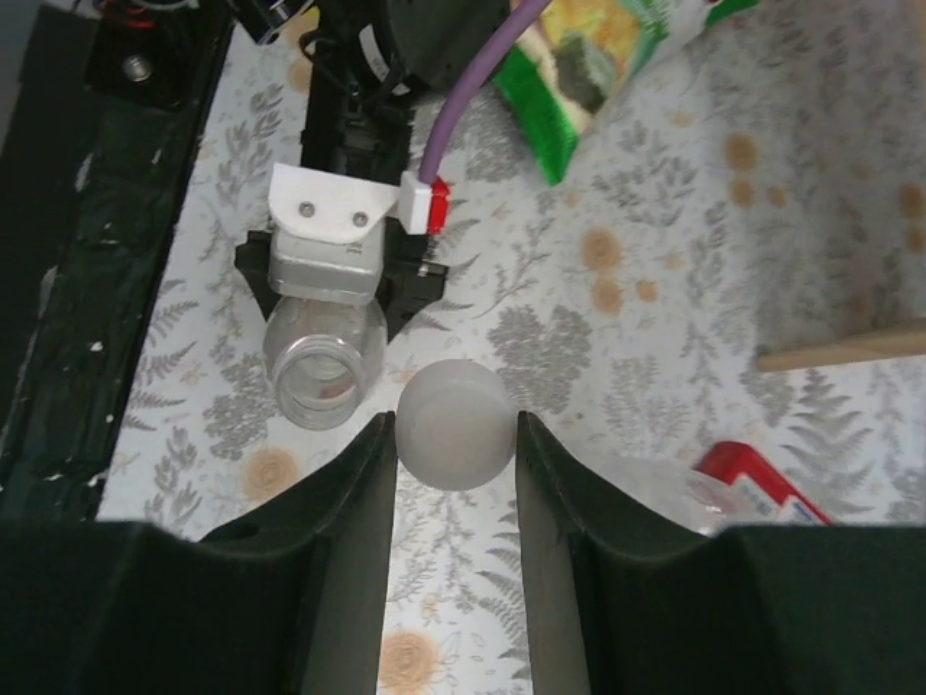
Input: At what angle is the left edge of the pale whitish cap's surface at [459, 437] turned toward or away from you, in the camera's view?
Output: 6° toward.
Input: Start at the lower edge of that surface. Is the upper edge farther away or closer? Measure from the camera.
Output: Closer.
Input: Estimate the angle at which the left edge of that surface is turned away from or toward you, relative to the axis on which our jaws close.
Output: 6° toward.
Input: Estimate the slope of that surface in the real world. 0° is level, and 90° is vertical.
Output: 26°.
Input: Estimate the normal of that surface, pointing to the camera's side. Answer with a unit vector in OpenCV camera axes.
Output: [0.10, 0.32, -0.94]
